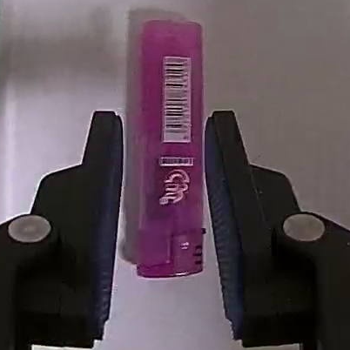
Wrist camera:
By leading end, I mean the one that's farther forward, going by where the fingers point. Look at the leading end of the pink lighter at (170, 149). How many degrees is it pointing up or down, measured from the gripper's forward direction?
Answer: 56° up
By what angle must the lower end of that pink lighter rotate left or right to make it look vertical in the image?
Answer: 0°
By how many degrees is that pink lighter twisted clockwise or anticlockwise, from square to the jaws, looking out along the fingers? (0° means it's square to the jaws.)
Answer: 0°
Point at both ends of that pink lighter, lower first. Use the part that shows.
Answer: (171, 277) and (169, 20)
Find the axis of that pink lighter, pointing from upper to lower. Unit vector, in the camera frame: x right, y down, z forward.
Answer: x=0.01, y=1.00, z=0.03
